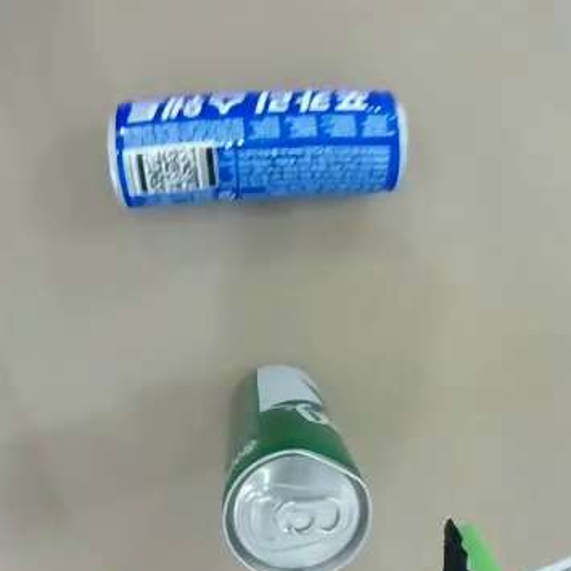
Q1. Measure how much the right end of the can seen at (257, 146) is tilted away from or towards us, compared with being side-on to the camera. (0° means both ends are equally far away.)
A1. 1° away

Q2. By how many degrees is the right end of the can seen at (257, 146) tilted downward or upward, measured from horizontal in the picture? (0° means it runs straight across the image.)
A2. 5° up

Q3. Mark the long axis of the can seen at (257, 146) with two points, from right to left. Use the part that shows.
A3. (406, 140) and (109, 164)

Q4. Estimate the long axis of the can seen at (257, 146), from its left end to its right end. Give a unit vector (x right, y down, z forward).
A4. (1.00, -0.08, 0.04)

